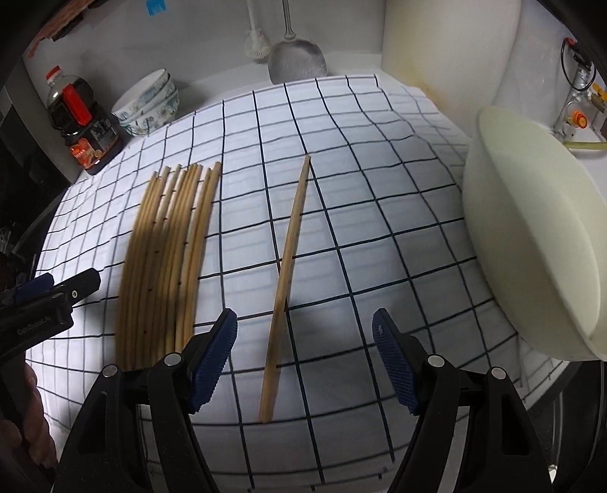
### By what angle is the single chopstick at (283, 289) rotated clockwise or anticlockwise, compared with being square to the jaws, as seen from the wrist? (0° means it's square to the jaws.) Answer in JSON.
{"direction": "clockwise", "degrees": 9}

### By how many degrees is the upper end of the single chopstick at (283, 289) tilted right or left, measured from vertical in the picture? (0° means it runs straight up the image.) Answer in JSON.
{"direction": "right", "degrees": 9}

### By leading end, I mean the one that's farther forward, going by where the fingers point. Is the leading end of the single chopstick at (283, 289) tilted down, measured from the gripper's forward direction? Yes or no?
No.

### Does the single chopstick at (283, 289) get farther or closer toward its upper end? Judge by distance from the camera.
Farther.

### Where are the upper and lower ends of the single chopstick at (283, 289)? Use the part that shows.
(307, 154) and (263, 423)

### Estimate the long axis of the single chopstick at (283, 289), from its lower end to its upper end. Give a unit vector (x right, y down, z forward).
x=0.13, y=-0.88, z=0.47

